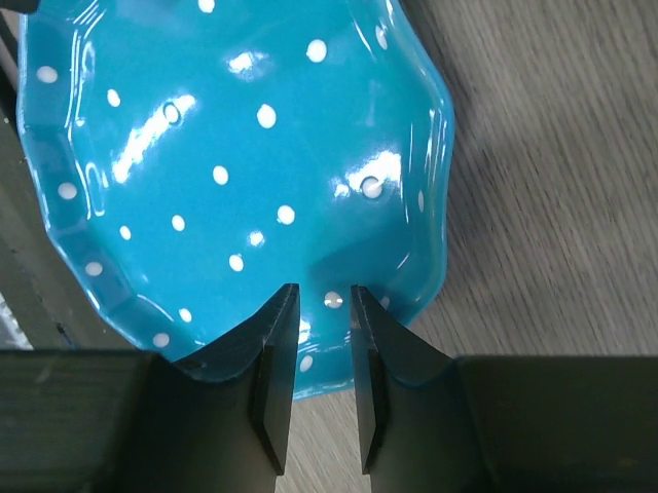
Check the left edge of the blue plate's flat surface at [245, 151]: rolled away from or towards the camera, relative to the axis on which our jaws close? away from the camera
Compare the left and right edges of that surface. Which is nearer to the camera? the right edge
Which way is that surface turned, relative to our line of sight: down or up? down
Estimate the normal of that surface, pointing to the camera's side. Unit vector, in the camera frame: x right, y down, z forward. (-0.40, 0.32, -0.86)
